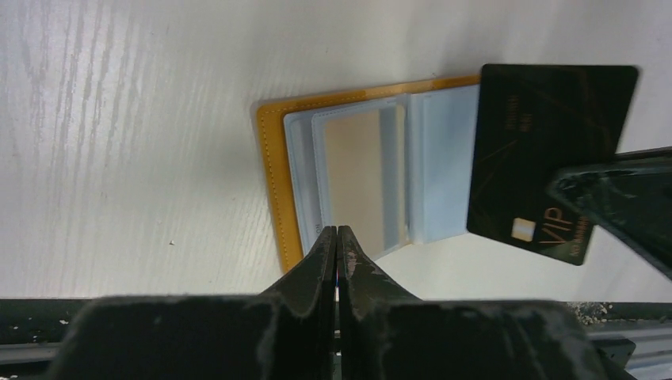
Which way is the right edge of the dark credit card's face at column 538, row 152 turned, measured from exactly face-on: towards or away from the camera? Towards
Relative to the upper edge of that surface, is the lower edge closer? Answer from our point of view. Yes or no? No
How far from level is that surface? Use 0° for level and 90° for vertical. 63°
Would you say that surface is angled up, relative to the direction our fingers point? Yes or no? Yes
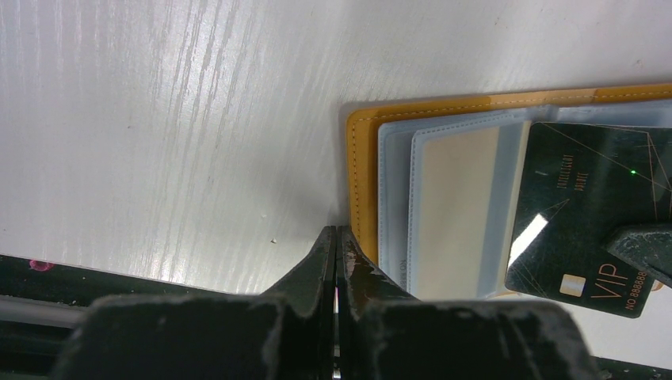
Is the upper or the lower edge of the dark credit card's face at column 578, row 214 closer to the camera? The upper edge
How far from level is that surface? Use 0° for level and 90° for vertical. 31°
